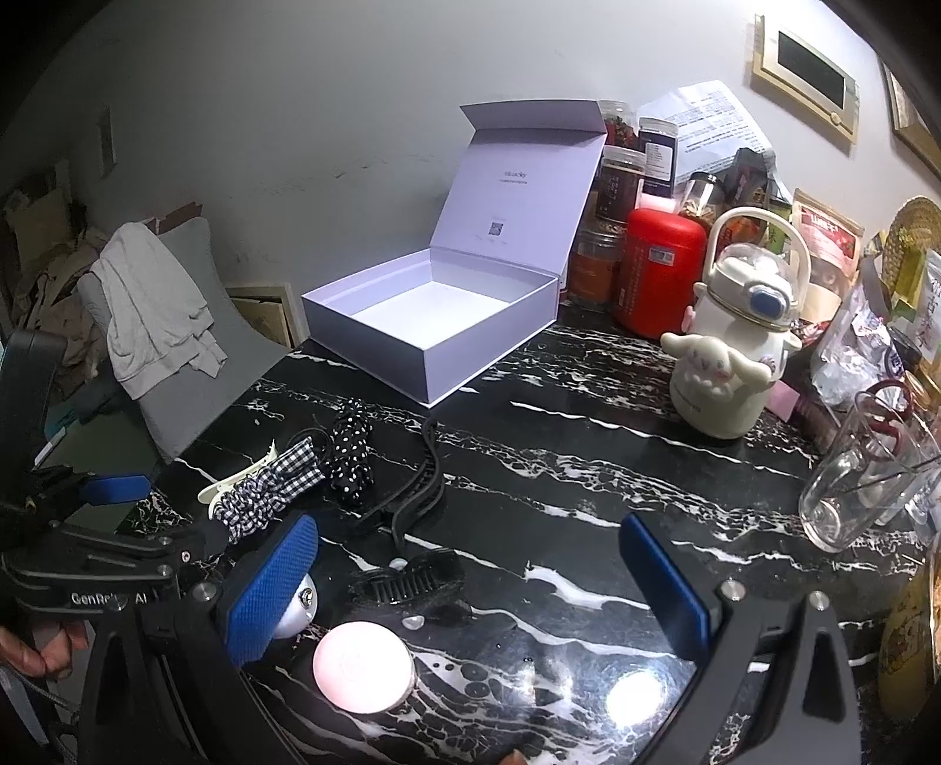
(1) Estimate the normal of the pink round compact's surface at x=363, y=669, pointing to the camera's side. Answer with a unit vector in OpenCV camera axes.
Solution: [-0.02, -0.80, -0.59]
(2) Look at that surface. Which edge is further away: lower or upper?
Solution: Upper.
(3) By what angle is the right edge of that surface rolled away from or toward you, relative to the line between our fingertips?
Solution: Toward by 2°.
